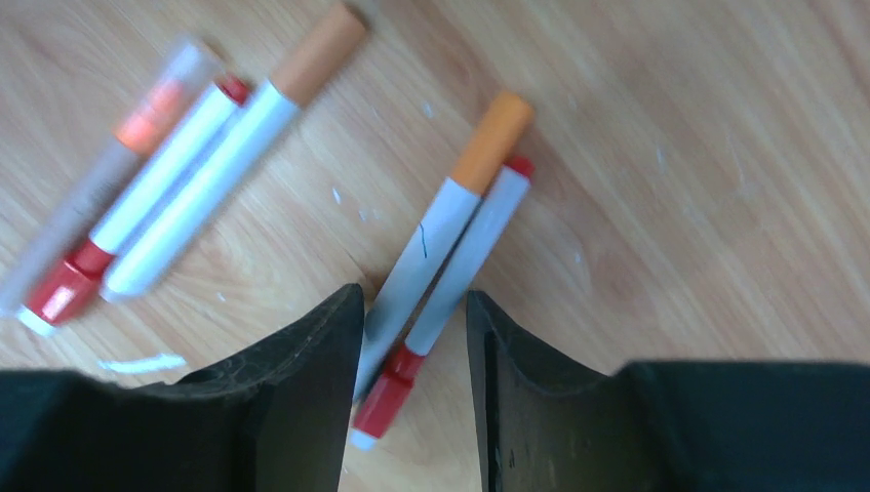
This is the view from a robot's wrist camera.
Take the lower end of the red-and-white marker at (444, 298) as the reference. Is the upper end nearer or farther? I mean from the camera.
nearer
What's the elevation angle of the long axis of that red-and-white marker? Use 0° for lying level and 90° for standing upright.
1°
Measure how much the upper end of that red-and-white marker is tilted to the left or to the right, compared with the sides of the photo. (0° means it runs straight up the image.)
30° to the right
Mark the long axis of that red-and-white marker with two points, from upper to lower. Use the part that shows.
(526, 158) and (357, 446)
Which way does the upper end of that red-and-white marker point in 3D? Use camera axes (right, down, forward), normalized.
x=0.48, y=-0.85, z=-0.20
